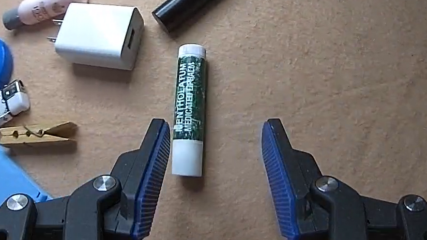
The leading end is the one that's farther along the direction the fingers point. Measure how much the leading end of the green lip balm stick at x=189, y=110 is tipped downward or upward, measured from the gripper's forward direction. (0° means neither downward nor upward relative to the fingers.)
up by 53°

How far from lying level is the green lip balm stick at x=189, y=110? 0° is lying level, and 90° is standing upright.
1°

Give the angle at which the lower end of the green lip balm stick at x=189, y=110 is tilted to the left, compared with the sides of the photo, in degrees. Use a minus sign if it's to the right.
3

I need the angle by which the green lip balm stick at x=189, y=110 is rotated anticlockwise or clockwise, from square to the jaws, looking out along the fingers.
clockwise by 2°

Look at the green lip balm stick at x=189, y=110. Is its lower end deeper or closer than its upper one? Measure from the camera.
closer

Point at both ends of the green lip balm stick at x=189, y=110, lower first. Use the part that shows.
x=187, y=177 and x=193, y=44

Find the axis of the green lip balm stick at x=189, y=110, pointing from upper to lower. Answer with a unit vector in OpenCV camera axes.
[-0.03, 0.99, -0.16]

